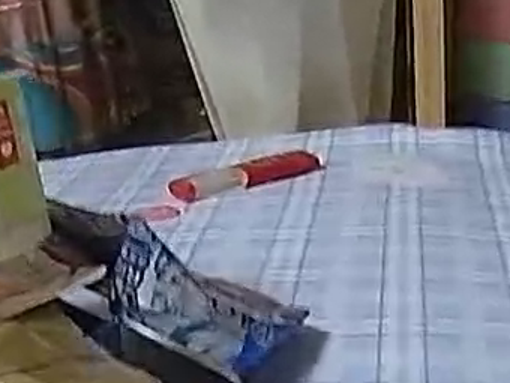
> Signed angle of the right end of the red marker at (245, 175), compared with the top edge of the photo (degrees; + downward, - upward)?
-14
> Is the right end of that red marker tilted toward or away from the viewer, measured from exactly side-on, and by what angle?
Away by 21 degrees.
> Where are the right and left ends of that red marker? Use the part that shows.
(321, 158) and (170, 195)
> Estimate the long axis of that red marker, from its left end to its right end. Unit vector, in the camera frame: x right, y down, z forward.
x=0.90, y=-0.23, z=0.36
